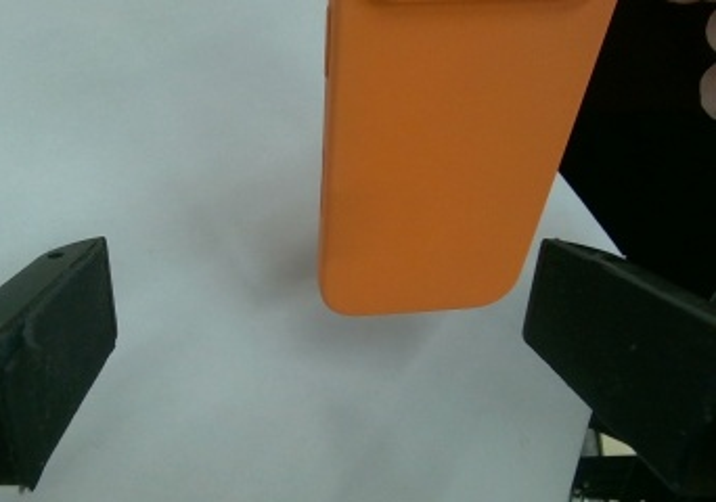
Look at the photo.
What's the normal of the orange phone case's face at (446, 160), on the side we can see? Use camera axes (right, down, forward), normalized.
[0.24, 0.54, -0.80]
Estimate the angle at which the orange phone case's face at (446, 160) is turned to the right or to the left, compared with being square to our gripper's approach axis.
5° to the right
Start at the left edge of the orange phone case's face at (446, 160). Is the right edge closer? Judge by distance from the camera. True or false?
false
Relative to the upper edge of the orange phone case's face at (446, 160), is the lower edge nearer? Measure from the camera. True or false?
false
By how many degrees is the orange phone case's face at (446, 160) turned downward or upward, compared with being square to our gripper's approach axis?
15° downward
